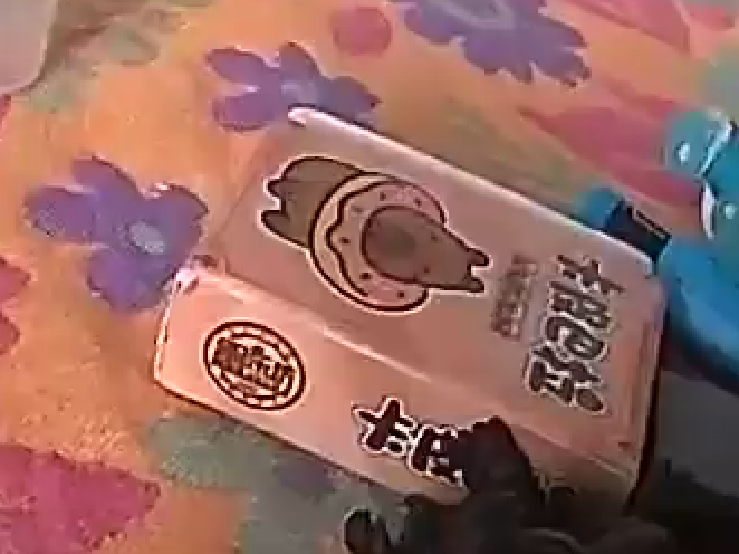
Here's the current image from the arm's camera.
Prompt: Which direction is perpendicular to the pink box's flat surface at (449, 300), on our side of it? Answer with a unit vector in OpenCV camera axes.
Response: (0.28, -0.76, -0.59)

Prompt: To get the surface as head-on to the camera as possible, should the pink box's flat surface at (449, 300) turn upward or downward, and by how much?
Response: Turn it downward by 52 degrees.

